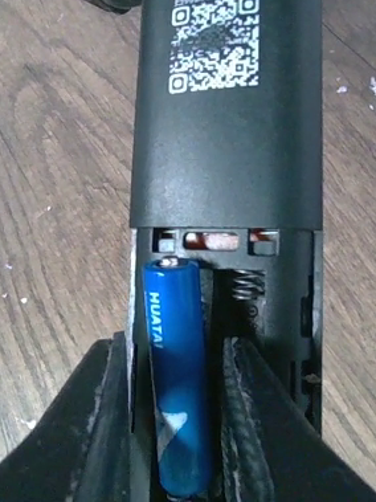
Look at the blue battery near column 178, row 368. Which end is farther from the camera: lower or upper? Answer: lower
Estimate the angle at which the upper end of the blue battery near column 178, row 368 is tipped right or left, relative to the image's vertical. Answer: left by 5°
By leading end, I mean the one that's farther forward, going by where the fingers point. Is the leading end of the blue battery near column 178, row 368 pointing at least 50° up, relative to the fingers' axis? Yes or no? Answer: yes
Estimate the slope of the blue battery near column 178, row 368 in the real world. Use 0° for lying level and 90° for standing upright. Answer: 31°
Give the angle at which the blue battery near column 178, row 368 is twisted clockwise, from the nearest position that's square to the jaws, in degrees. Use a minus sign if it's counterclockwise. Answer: -6
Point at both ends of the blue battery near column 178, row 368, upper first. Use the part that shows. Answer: column 168, row 257 and column 190, row 496
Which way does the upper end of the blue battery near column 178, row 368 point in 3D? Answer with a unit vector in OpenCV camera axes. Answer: (-0.09, -0.98, -0.16)
